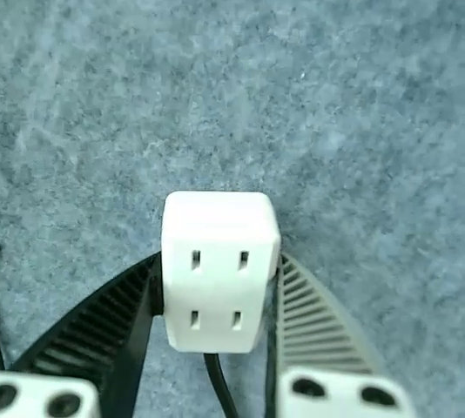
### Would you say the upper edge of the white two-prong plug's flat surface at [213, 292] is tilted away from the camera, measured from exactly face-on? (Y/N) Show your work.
Normal (right, down, forward): x=-0.04, y=0.47, z=-0.88
Result: N

